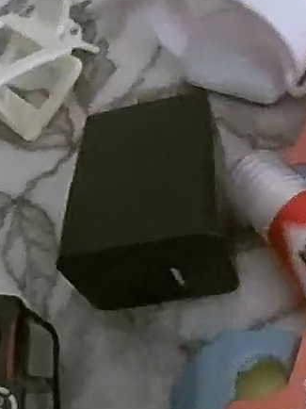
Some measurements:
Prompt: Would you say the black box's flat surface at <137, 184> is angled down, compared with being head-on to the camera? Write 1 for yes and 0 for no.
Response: 0

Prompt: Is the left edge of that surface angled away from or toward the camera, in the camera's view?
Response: away

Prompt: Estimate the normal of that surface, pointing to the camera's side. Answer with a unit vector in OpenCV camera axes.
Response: [-0.30, -0.59, -0.75]

